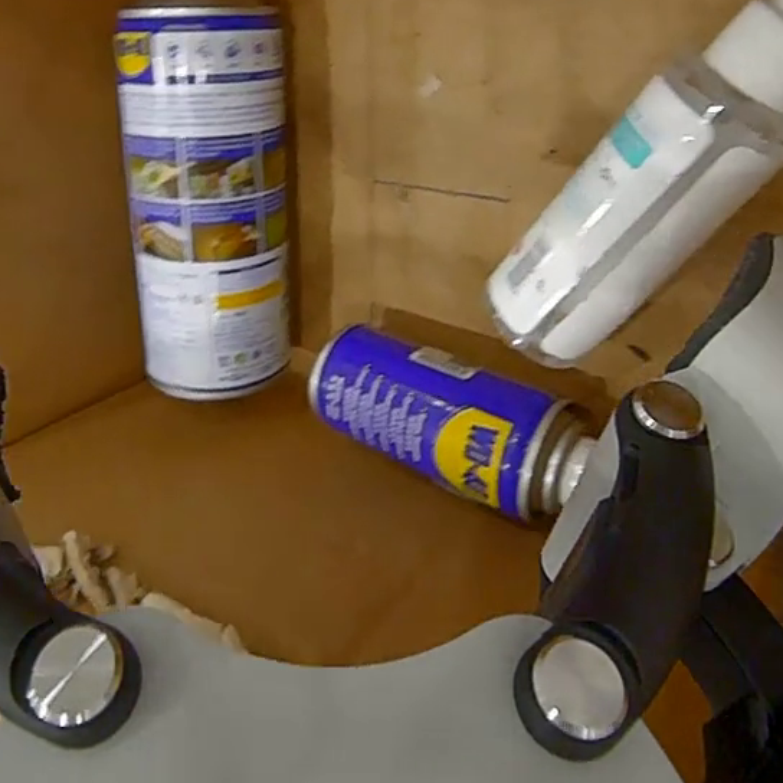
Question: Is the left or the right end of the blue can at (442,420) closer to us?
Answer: the right end

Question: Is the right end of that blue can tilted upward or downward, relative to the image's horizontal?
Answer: downward

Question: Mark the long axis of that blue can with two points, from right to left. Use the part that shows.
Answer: (576,485) and (316,360)

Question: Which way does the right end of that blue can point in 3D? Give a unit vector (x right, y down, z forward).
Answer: [0.78, 0.36, -0.52]

